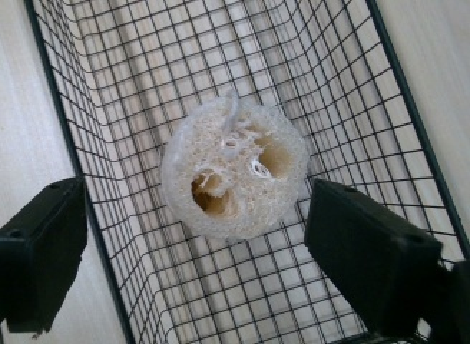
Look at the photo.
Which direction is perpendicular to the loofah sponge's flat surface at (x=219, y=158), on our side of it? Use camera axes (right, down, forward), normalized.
(0.30, 0.17, -0.94)
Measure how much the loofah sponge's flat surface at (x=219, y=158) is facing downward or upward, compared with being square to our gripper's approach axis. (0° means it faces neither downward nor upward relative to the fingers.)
up by 8°
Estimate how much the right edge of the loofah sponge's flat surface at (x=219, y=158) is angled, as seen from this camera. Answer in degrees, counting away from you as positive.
15
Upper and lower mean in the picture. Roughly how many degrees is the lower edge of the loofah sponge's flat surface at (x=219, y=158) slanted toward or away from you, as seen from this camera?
away by 8°
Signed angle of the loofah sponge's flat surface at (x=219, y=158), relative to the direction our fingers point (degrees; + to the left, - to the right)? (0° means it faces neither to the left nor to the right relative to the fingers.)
-5
